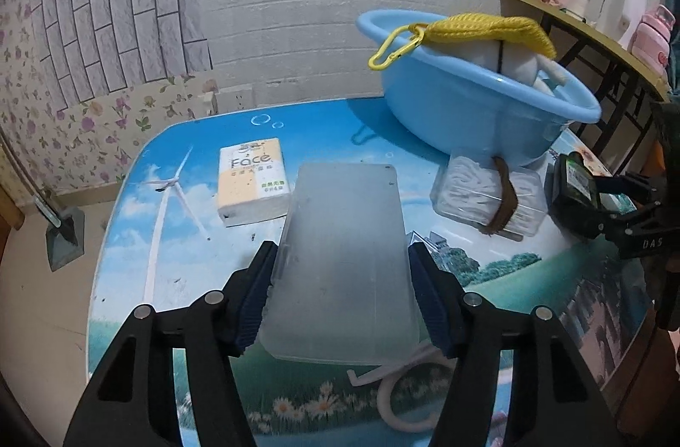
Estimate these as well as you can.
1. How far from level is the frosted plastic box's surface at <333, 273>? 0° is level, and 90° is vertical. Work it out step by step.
Normal (right, down, forward): x=0.03, y=-0.56, z=-0.82
Up: x=0.03, y=-0.58, z=-0.81
Result: 1 degree
